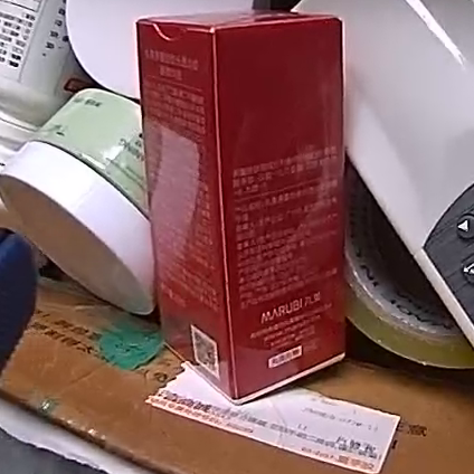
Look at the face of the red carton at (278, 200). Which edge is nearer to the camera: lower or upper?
The upper edge
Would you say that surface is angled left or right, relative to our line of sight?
Right
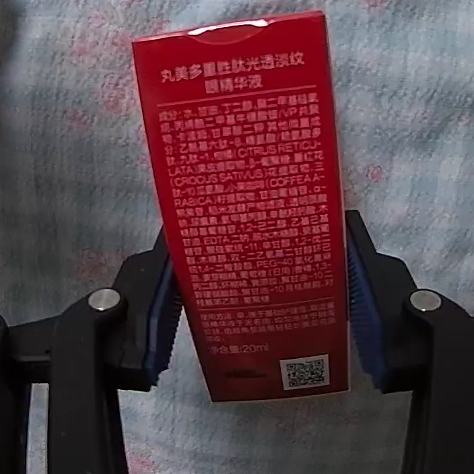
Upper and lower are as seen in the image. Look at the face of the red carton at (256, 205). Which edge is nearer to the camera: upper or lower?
The upper edge
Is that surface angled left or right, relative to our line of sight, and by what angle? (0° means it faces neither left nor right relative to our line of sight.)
0 degrees
